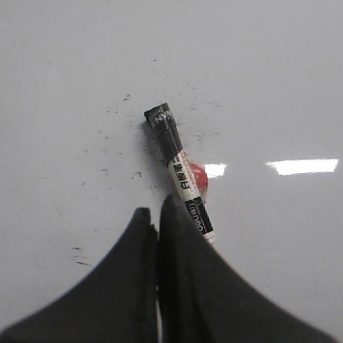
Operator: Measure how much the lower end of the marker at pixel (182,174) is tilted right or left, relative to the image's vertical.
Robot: 22° right
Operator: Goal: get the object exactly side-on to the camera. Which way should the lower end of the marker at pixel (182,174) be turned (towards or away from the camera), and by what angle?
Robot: turn it 3° away from the camera
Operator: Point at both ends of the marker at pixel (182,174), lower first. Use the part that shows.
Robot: (210,244) and (155,106)
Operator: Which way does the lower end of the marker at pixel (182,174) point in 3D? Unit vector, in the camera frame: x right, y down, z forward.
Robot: [0.37, 0.93, -0.06]
